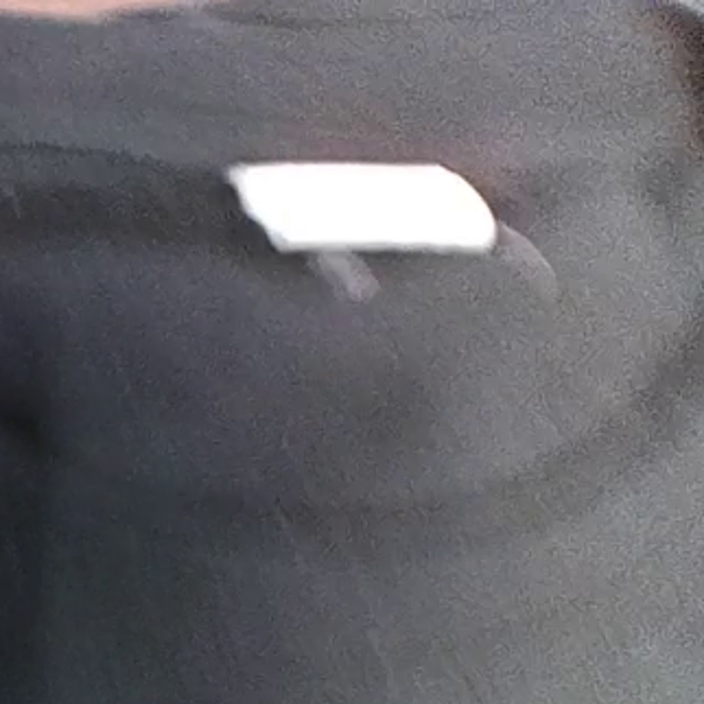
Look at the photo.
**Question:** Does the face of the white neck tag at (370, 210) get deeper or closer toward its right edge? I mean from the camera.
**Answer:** Deeper

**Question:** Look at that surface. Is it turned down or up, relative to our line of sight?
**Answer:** Up

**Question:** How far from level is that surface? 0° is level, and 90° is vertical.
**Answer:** 1°

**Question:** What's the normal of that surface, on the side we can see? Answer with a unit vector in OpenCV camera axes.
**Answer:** [0.22, -0.17, -0.96]

